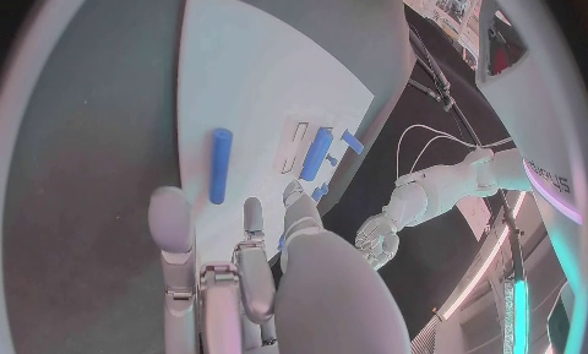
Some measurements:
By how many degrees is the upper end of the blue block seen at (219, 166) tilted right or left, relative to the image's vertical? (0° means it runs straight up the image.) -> Right by 5 degrees
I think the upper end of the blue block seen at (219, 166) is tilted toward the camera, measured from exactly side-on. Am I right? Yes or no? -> Yes
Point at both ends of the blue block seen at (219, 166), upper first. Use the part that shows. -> (223, 129) and (217, 204)
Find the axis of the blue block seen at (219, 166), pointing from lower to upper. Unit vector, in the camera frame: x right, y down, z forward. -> x=0.37, y=-0.80, z=-0.48
